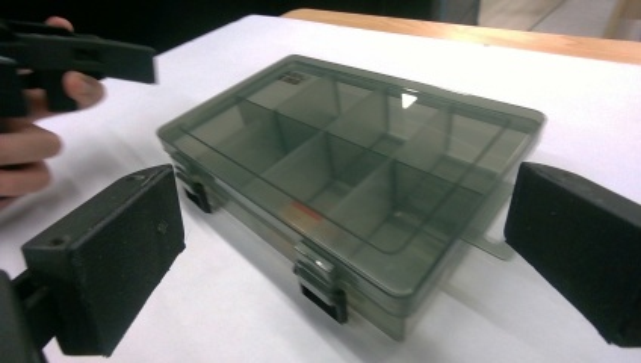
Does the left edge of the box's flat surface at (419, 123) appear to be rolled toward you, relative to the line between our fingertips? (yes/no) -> No
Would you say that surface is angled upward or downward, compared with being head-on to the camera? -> Up
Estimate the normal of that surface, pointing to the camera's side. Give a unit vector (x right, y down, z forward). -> [-0.13, -0.76, -0.64]
